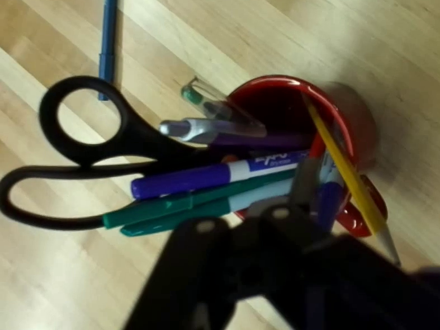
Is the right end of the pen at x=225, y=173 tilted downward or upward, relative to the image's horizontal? up
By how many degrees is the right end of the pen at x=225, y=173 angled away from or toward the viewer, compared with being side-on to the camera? 17° away
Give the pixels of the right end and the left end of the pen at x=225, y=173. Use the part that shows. x=308, y=156 and x=131, y=191
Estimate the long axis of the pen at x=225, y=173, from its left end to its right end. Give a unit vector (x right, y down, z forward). x=0.95, y=-0.17, z=0.27
